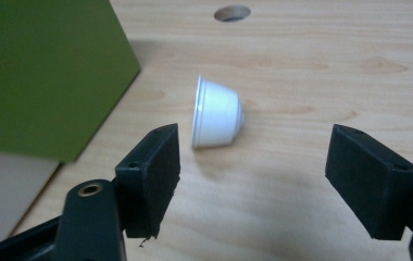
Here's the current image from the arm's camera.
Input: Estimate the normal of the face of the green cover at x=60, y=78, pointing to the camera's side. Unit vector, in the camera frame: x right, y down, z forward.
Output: x=0.94, y=0.10, z=-0.32
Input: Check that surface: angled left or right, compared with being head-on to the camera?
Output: Right
